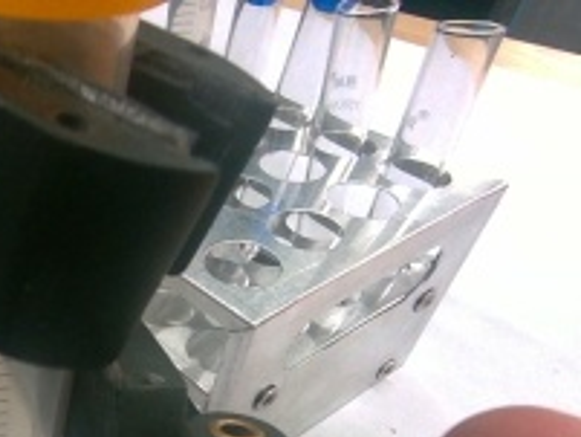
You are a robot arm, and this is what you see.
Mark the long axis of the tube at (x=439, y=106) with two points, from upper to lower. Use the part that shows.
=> (x=475, y=21) and (x=408, y=183)
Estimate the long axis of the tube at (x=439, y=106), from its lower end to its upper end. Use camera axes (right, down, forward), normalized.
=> [0.17, -0.83, -0.53]
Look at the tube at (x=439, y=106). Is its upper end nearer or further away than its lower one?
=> nearer
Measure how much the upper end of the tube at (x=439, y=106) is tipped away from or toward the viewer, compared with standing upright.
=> 0 deg
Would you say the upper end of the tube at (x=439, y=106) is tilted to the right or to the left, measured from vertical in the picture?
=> to the right
